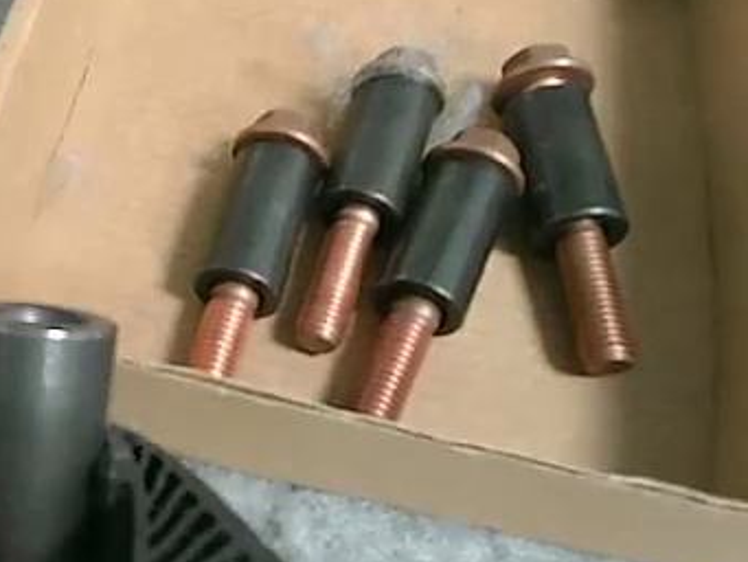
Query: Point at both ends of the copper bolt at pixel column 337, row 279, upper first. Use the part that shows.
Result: column 364, row 205 and column 311, row 353
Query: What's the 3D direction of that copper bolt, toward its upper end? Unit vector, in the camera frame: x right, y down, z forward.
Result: (0.27, -0.84, 0.48)
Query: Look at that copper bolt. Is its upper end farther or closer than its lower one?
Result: farther
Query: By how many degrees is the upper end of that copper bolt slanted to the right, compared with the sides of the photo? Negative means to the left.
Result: 20
